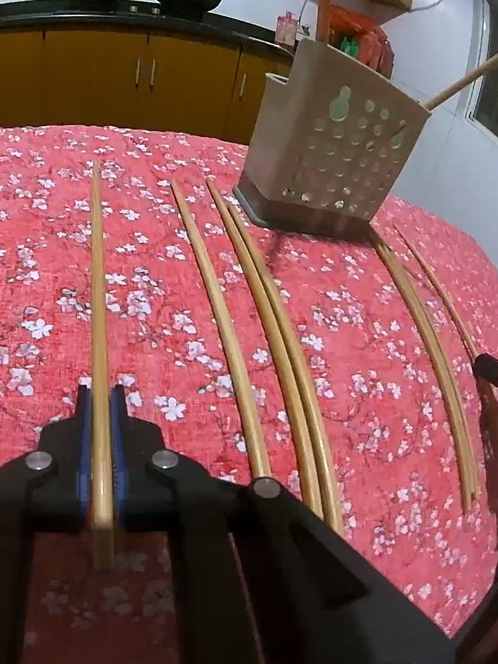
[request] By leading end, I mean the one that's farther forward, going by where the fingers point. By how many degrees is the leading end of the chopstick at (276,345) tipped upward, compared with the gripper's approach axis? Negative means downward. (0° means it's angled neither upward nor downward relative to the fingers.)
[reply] 37
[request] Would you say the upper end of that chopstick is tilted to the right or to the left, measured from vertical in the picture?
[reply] Left.
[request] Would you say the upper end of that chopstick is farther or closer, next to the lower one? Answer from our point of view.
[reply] Farther.
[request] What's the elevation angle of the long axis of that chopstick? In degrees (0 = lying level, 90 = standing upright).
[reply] 0 deg.
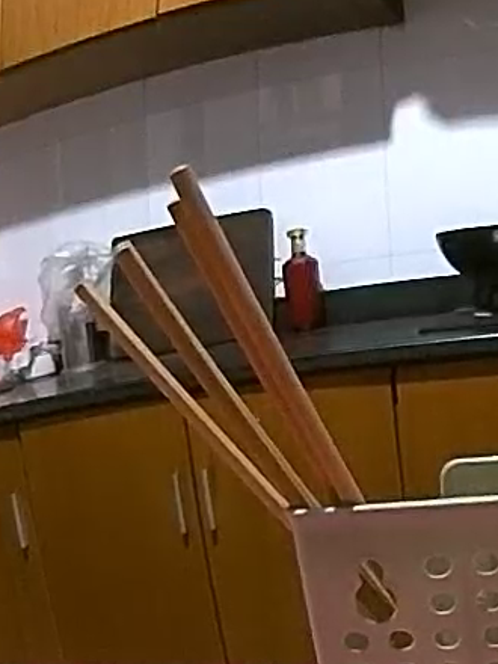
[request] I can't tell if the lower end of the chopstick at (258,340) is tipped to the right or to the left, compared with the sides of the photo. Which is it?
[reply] Right.
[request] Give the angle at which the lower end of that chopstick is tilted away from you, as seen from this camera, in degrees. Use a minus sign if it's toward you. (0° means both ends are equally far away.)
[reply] 14
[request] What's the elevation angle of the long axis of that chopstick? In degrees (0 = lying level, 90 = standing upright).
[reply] 65 deg.
